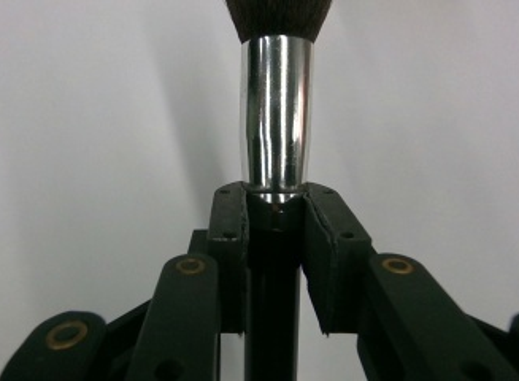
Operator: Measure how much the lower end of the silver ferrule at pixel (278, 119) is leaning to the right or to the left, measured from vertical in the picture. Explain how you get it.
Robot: Ends: lower (271, 196); upper (286, 36)
Result: 5° left
